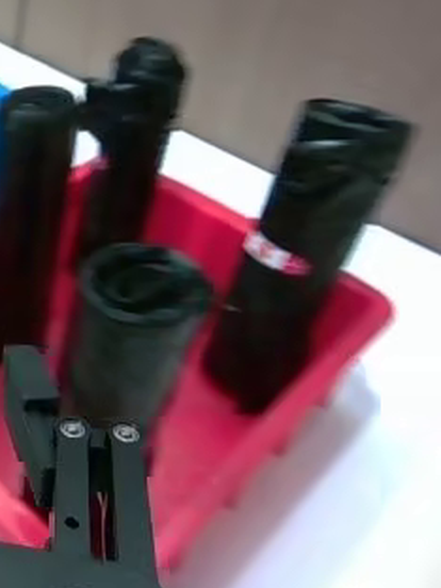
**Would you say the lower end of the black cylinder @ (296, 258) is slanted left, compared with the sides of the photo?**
yes

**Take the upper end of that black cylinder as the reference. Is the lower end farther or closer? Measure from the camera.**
farther

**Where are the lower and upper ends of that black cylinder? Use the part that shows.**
(232, 405) and (363, 106)

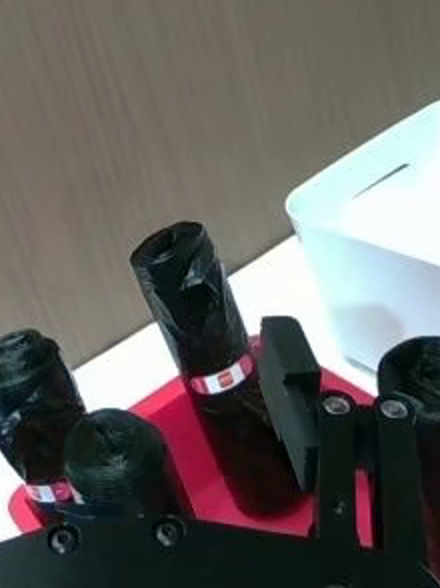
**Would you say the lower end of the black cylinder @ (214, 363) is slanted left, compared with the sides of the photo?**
no

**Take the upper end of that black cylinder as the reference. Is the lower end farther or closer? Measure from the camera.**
farther

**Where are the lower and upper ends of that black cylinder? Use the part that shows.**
(269, 516) and (165, 227)

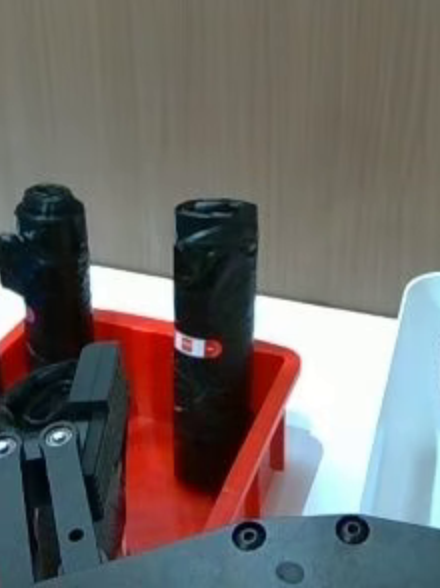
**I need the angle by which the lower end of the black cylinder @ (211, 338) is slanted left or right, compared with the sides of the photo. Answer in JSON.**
{"direction": "left", "degrees": 3}

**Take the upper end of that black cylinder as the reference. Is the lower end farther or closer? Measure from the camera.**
farther

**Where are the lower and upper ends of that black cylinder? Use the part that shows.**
(204, 489) and (218, 200)

